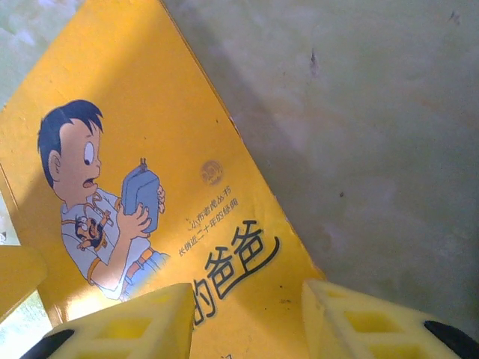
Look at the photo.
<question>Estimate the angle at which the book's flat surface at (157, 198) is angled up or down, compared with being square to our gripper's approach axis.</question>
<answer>up by 26°</answer>
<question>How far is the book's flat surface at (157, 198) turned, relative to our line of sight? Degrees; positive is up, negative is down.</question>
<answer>-4</answer>
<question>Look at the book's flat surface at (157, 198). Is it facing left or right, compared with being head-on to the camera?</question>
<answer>left</answer>
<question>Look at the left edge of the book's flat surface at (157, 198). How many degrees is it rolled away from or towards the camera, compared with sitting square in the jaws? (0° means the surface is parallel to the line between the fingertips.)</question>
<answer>away by 23°</answer>
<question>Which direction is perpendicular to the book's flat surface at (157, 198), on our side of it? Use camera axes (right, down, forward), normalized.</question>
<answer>(-0.40, 0.00, -0.91)</answer>
